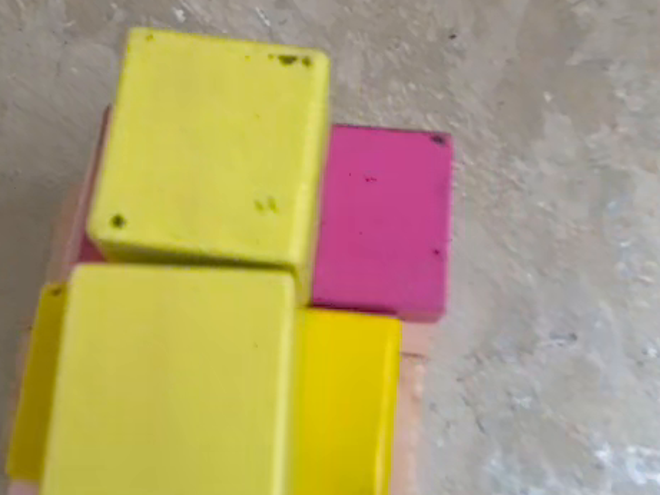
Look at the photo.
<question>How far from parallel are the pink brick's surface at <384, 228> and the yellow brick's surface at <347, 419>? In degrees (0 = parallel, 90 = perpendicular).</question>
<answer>1 deg</answer>
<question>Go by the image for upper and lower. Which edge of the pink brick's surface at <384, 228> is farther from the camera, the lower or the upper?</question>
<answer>The upper edge</answer>
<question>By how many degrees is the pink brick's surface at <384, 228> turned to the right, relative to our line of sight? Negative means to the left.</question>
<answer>4</answer>
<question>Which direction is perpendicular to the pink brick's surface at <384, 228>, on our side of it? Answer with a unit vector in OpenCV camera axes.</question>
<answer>[0.02, -0.23, -0.97]</answer>
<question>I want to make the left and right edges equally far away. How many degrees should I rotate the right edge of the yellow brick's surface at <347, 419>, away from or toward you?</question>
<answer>Turn it toward me by 2 deg</answer>
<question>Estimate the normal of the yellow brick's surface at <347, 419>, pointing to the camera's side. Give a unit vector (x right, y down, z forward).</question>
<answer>[0.02, -0.22, -0.98]</answer>
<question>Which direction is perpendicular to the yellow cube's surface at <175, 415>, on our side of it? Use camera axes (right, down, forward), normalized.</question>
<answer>[-0.01, -0.25, -0.97]</answer>
